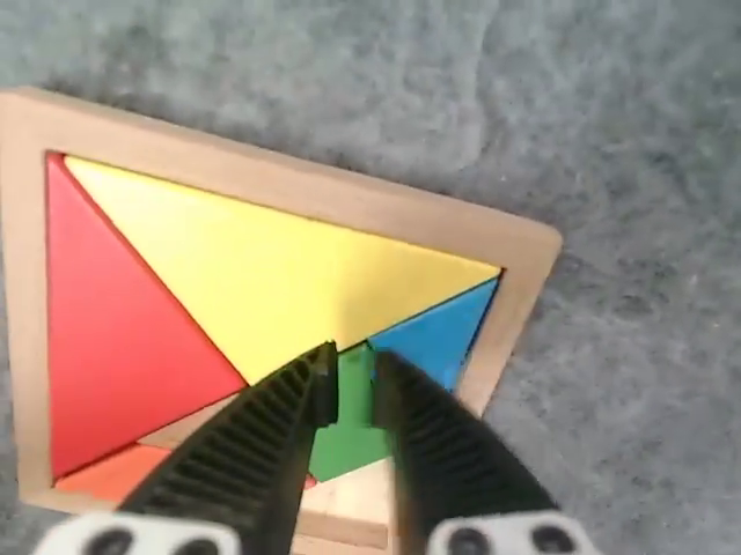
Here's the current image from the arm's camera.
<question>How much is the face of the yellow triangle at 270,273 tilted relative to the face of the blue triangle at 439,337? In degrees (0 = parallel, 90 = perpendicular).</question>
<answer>3 degrees.</answer>
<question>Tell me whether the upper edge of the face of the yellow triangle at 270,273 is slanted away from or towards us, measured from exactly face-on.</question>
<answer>Towards.</answer>
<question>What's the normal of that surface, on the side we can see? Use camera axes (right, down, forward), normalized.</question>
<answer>x=0.02, y=0.44, z=-0.90</answer>
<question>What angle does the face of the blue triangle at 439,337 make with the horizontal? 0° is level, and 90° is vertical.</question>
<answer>5 degrees.</answer>
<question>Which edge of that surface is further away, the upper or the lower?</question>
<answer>Lower.</answer>
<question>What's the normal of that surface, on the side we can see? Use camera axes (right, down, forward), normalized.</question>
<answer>x=0.04, y=0.48, z=-0.88</answer>
